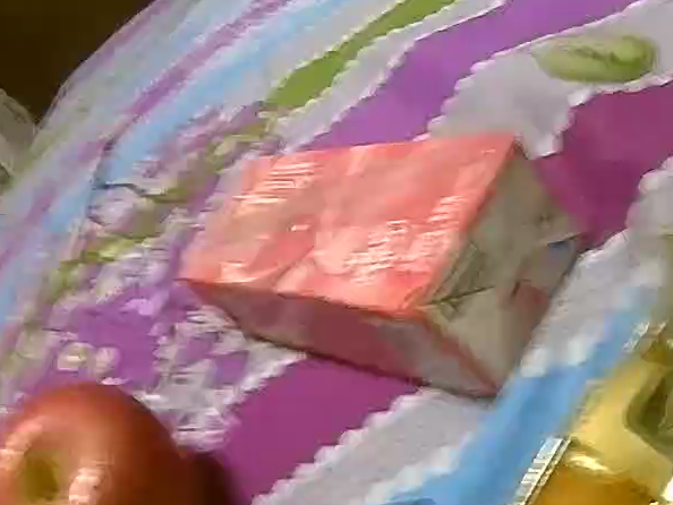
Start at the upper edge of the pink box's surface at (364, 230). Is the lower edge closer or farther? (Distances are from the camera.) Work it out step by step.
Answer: Normal (right, down, forward): x=-0.63, y=-0.59, z=-0.50
Result: closer
